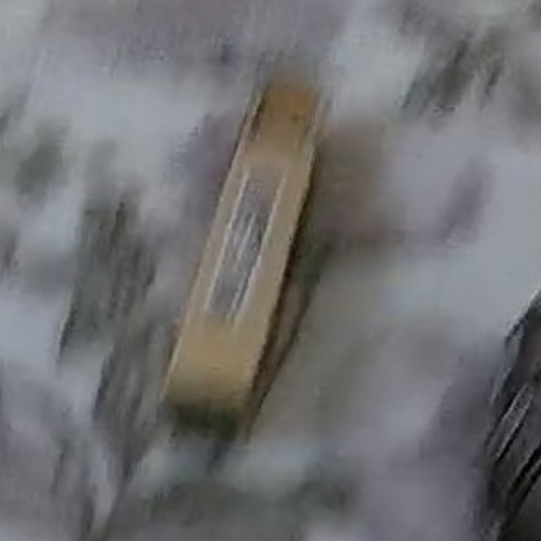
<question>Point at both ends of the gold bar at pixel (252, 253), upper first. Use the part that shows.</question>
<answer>(297, 79) and (210, 430)</answer>
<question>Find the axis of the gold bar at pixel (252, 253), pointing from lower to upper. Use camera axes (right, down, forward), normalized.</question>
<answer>[0.17, -0.78, 0.60]</answer>
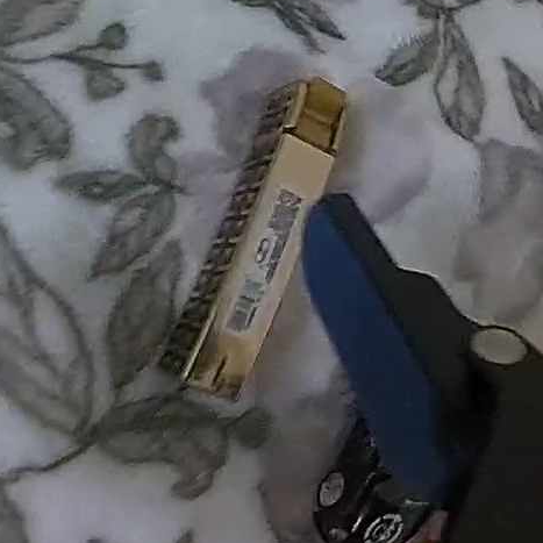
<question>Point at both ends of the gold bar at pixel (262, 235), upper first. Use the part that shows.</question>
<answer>(321, 78) and (194, 388)</answer>
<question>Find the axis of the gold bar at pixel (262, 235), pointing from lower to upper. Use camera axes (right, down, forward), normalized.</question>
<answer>[0.36, -0.92, 0.16]</answer>
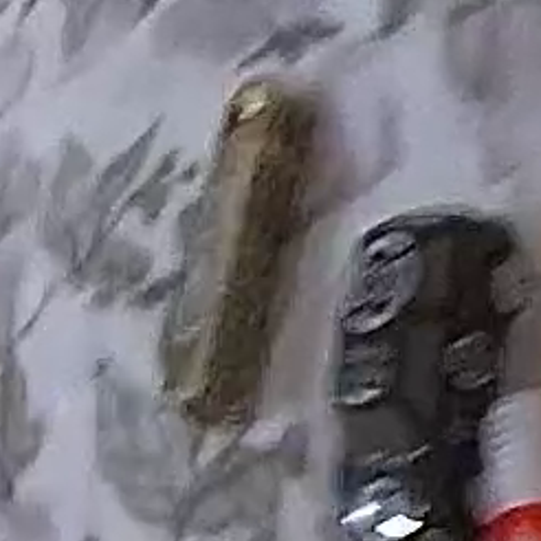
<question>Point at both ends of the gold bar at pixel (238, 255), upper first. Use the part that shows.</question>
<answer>(285, 81) and (202, 431)</answer>
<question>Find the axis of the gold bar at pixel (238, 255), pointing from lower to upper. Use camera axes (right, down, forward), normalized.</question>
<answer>[0.24, -0.92, 0.32]</answer>
